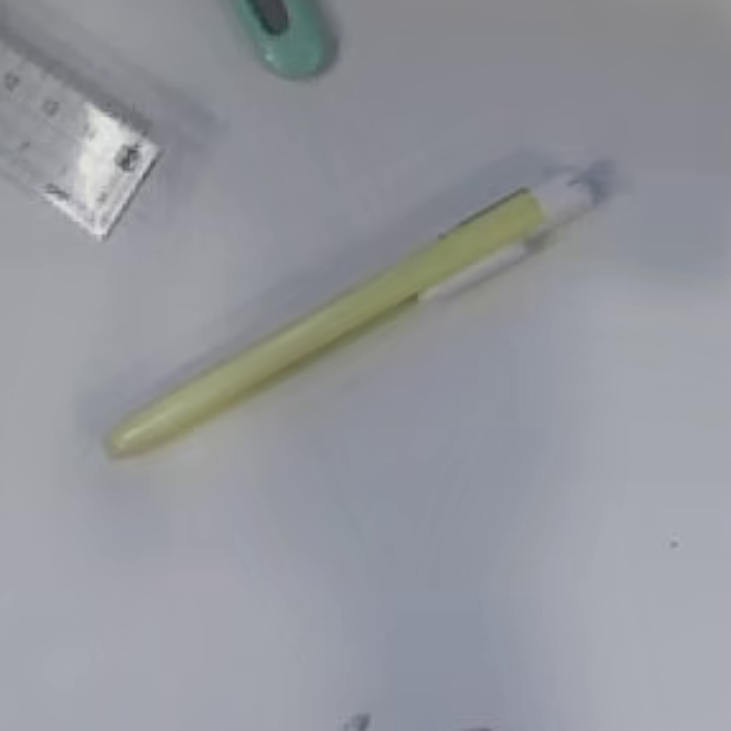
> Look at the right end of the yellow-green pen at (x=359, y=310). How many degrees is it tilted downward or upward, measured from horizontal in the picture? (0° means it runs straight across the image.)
28 deg up.
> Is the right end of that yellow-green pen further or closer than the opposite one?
Closer.
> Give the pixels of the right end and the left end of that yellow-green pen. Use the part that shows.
(x=594, y=183) and (x=105, y=448)
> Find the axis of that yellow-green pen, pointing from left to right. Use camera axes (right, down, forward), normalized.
[0.85, -0.49, -0.20]
